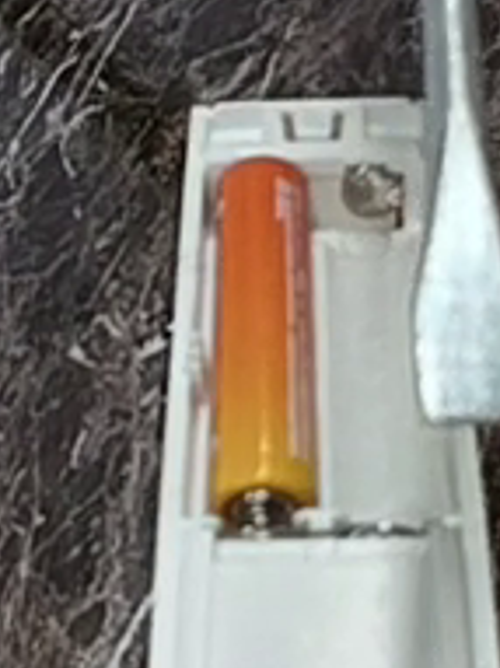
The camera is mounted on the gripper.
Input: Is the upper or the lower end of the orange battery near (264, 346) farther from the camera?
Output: The upper end.
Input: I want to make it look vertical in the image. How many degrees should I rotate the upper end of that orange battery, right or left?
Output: Turn it 1° left.
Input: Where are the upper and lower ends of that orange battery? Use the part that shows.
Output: (269, 158) and (259, 533)
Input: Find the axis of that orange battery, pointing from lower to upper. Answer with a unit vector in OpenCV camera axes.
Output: [0.03, -0.76, 0.64]
